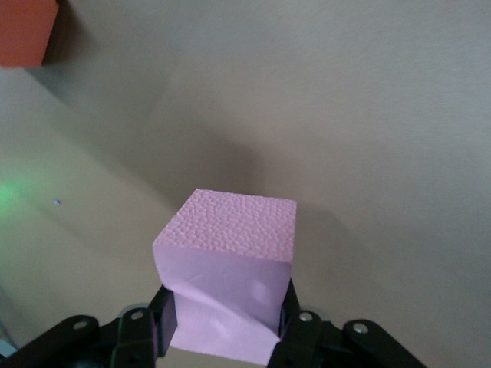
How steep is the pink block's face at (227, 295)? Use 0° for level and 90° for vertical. 5 deg
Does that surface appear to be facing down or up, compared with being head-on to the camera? Down
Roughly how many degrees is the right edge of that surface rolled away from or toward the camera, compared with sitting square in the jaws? Toward the camera by 12 deg
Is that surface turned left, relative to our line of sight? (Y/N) Y
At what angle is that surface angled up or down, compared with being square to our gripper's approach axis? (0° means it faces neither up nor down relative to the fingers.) Down by 18 deg
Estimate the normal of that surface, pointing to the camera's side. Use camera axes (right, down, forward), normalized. x=-0.21, y=0.37, z=-0.90
